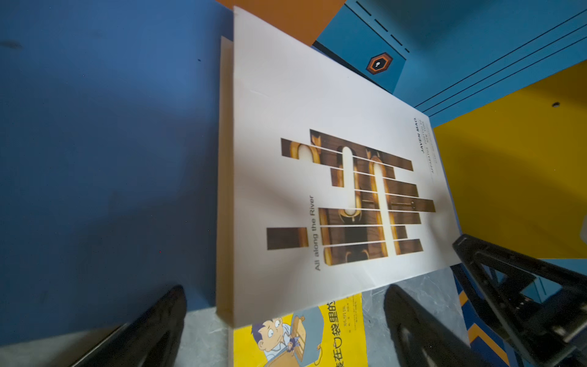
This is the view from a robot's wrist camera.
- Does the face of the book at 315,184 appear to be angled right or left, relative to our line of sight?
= right
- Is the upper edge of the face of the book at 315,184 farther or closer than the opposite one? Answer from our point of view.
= farther
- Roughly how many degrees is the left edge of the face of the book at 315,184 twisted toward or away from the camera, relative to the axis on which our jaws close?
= 33° toward
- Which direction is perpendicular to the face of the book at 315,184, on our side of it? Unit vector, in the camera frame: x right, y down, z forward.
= (0.58, -0.25, -0.78)
